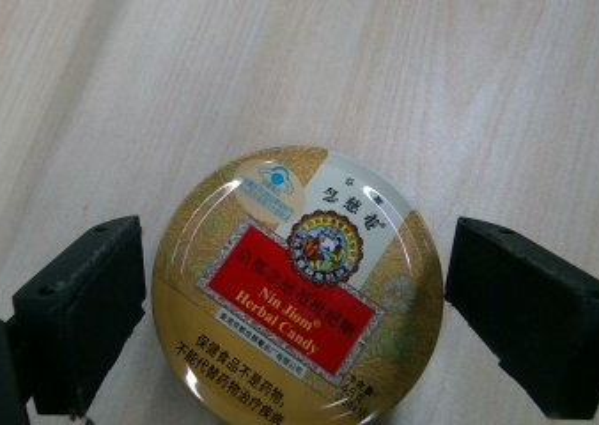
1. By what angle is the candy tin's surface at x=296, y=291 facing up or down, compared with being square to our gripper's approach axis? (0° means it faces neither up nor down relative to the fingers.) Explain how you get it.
Normal (right, down, forward): x=0.11, y=-0.15, z=-0.98
Fingers: x=-0.09, y=-0.30, z=0.95
Result: up by 26°
